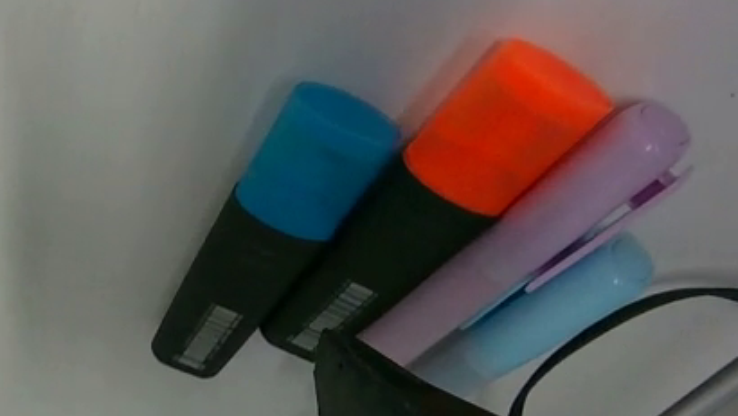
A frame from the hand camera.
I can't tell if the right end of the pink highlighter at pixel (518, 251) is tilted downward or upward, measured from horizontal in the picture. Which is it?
upward

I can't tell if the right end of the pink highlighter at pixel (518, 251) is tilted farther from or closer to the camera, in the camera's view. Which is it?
closer to the camera

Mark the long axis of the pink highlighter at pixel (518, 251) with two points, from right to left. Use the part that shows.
(689, 127) and (374, 355)

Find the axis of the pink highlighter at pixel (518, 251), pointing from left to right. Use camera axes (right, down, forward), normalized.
x=0.62, y=-0.61, z=-0.50

